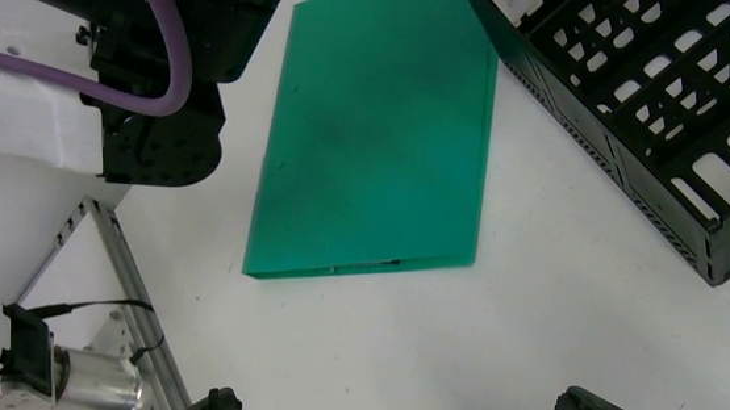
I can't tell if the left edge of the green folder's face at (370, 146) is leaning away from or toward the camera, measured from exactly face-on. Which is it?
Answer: Away from the camera.
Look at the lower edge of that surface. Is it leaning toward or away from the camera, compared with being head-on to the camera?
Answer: Toward the camera.
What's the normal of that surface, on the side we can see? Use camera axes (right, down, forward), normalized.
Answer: [-0.54, -0.41, -0.74]
